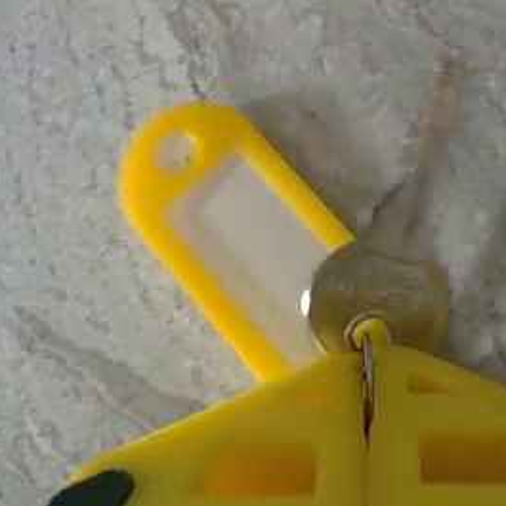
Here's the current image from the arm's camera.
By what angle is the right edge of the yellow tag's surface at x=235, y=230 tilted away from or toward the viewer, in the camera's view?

toward by 23 deg

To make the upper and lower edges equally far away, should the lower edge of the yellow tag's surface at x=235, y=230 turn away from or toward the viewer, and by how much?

turn it away from the viewer by 3 deg

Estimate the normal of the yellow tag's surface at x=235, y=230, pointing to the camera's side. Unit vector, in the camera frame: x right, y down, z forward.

x=-0.37, y=-0.02, z=-0.93

